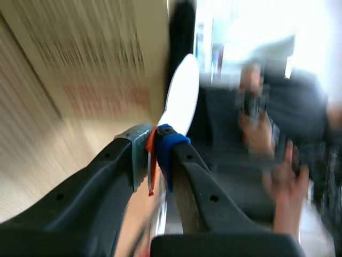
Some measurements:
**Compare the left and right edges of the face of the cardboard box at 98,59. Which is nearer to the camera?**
right

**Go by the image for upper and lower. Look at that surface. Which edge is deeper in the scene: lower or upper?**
lower

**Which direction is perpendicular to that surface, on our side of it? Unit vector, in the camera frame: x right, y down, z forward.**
x=-0.17, y=0.73, z=-0.66

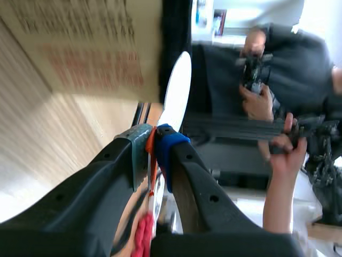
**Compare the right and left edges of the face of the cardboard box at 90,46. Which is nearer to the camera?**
right

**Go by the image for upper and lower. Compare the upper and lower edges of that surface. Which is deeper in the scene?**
lower

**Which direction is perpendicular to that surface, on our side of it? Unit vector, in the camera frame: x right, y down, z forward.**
x=-0.17, y=0.81, z=-0.55

